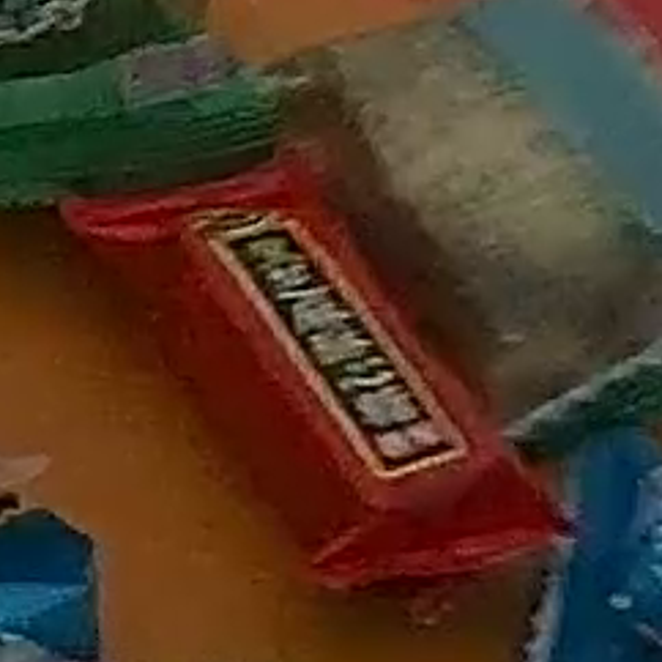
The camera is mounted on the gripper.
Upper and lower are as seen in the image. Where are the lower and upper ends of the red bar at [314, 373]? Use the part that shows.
[472, 610] and [158, 134]
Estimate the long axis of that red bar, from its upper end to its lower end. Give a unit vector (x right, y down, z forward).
x=0.48, y=0.72, z=-0.50
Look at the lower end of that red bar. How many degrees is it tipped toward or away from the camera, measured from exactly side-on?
30° toward.
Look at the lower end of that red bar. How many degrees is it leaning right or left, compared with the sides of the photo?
33° right.
